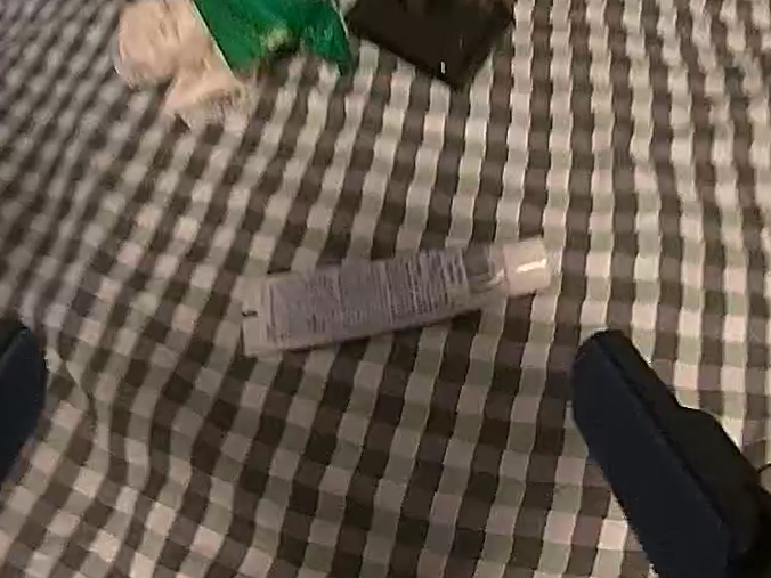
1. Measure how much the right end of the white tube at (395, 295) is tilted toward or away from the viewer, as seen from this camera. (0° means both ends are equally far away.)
toward by 10°
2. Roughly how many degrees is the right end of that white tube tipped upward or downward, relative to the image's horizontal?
up by 11°
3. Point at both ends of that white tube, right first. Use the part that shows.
(549, 261) and (239, 324)
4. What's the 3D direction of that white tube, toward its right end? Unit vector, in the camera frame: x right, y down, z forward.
(0.97, -0.19, -0.17)
